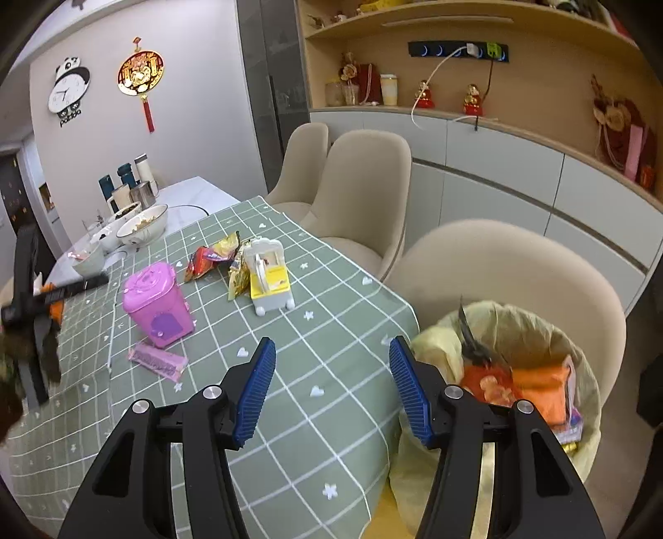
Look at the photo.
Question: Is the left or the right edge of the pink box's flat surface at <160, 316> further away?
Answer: Right.

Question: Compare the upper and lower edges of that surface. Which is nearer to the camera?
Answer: Upper.

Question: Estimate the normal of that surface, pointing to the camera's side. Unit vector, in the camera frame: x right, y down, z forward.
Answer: (0.59, 0.51, -0.63)

